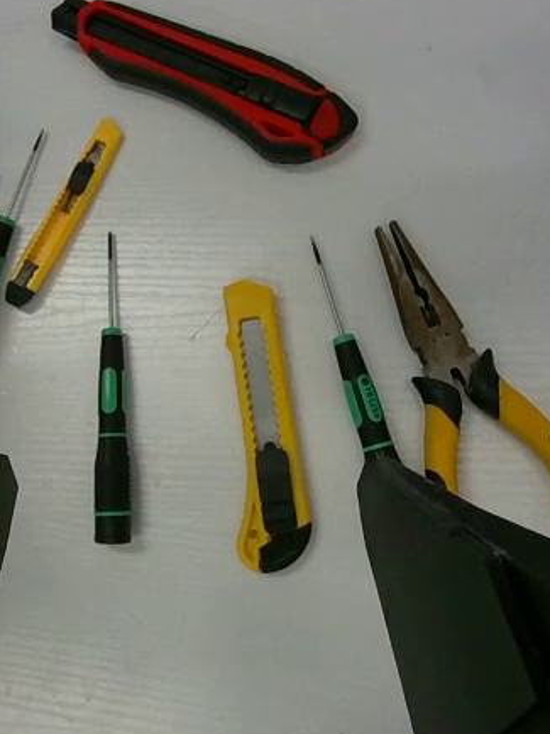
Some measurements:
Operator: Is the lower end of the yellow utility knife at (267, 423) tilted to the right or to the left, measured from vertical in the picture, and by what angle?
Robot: 7° right.
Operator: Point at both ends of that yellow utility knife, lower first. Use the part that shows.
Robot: (285, 571) and (249, 280)
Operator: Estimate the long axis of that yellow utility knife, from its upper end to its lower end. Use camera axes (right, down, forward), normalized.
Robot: x=0.12, y=0.98, z=-0.18
